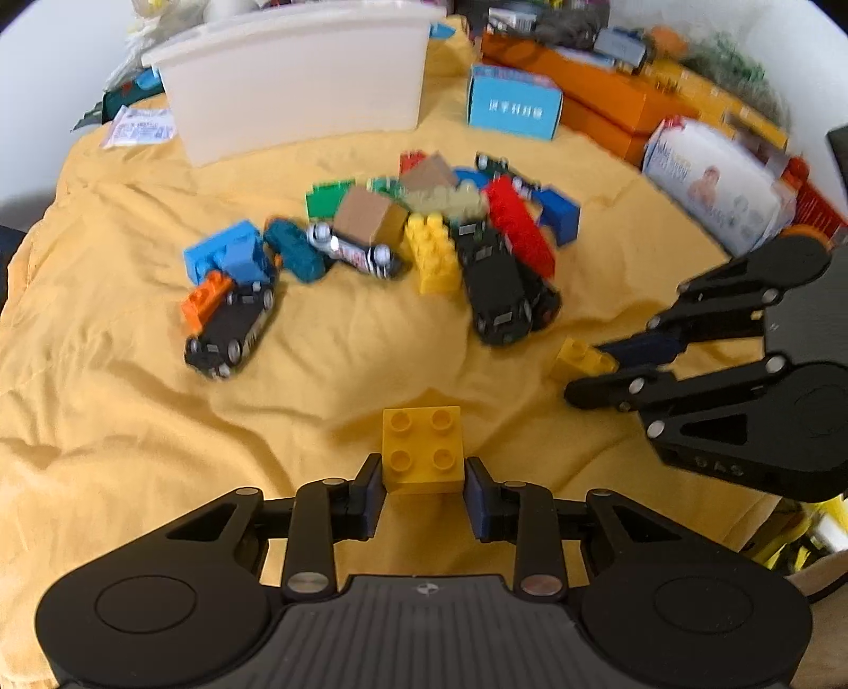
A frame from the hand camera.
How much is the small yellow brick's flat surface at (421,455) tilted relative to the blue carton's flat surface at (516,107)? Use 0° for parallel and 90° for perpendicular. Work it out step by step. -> Normal (right, down, forward): x=-0.06, y=-0.59, z=-0.81
Other normal: x=-0.09, y=0.71, z=-0.70
Result: 81 degrees.
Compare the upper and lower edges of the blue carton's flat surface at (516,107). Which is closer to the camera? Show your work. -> Normal (right, down, forward): x=-0.09, y=0.71, z=-0.70
Result: Upper.
